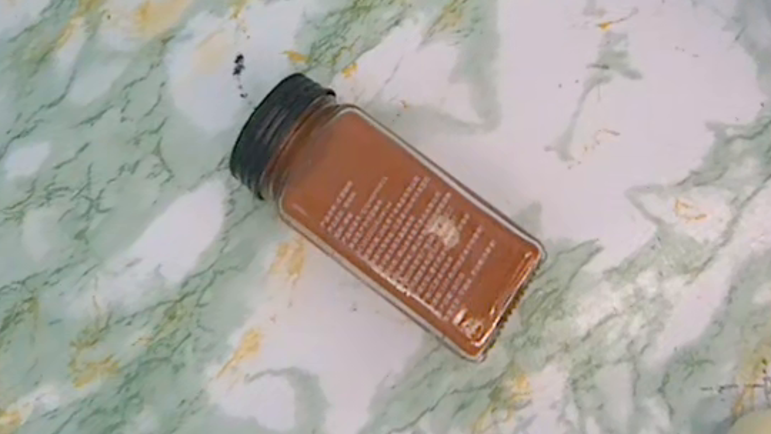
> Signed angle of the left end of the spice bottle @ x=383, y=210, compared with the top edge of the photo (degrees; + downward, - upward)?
-39
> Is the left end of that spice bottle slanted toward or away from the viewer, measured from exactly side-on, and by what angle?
away by 11 degrees
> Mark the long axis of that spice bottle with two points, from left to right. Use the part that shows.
x=256, y=108 and x=511, y=312
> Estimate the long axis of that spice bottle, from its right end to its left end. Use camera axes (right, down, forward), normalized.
x=-0.79, y=-0.59, z=0.17
